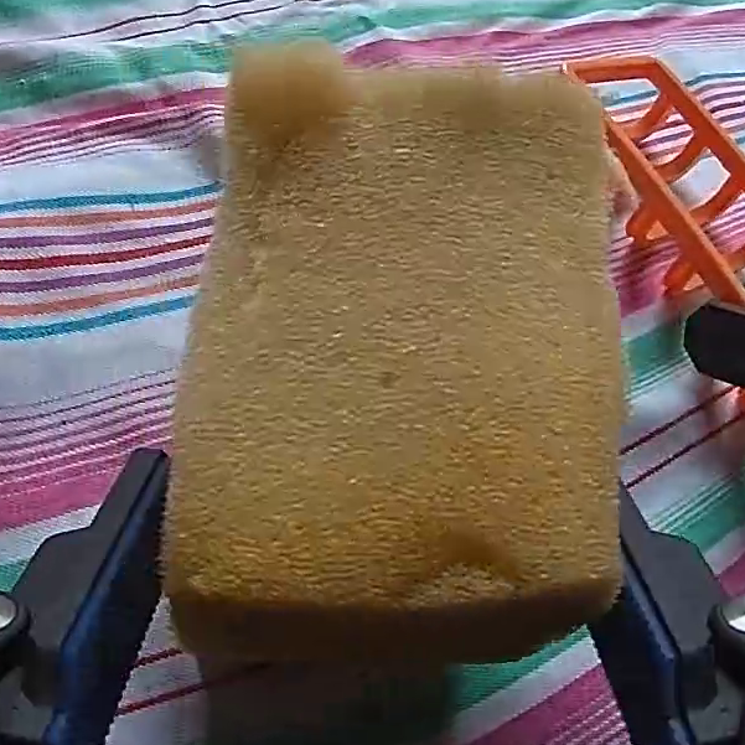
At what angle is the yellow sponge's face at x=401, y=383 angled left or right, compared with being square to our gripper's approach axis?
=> Right by 2°.
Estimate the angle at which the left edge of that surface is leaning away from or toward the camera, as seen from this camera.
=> Toward the camera by 5°.
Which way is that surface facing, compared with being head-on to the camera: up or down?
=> Up.
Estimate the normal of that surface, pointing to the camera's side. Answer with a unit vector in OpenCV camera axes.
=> x=0.05, y=-0.28, z=-0.96
